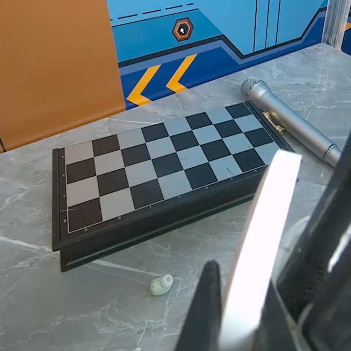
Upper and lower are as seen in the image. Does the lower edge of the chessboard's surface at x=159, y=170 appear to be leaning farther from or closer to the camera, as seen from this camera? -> Closer
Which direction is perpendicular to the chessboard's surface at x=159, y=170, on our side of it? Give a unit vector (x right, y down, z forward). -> [-0.08, -0.69, -0.72]
